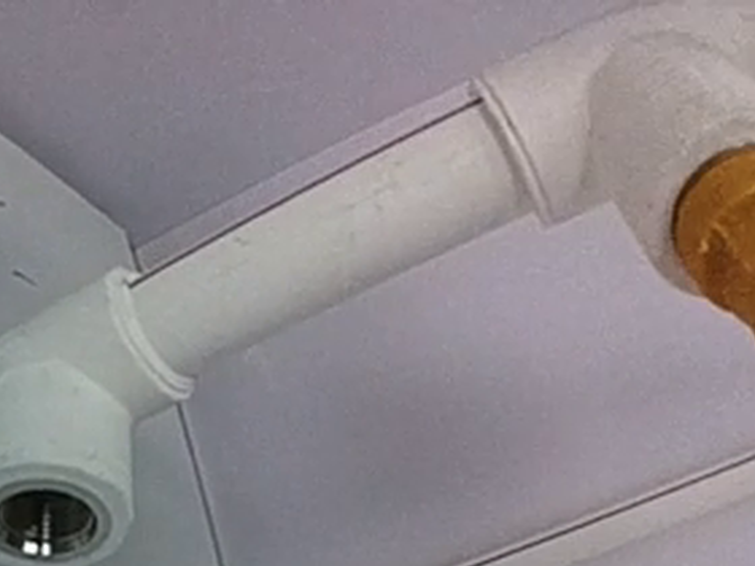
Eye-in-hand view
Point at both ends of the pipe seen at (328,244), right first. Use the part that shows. (510,154) and (149,339)
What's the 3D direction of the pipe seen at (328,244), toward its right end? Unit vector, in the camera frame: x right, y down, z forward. [0.89, -0.45, -0.13]
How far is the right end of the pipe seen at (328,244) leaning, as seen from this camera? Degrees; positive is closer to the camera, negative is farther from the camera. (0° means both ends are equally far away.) 9
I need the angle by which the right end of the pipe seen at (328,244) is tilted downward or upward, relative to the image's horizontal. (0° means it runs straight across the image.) 27 degrees up.
